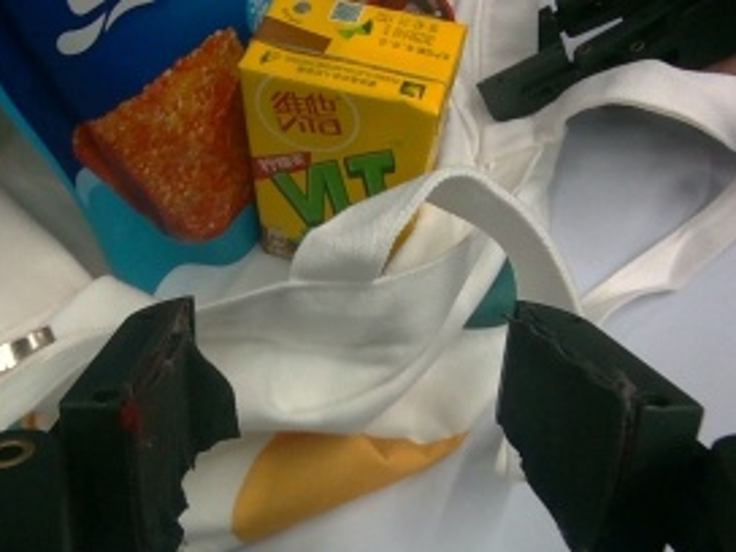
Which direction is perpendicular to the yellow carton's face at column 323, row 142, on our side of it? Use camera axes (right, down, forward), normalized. [-0.25, 0.82, -0.52]
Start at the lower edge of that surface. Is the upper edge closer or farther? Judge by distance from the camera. closer
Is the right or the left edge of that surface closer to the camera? right
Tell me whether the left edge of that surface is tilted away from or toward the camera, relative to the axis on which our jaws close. away
